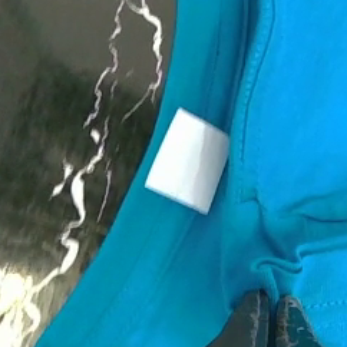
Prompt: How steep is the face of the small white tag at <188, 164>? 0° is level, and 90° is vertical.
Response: 2°.

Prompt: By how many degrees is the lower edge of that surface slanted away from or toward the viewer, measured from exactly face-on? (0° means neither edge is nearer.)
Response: 2° toward.

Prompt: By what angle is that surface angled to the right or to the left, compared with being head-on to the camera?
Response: 6° right.

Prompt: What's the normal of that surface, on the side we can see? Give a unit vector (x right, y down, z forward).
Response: [0.08, -0.01, -1.00]

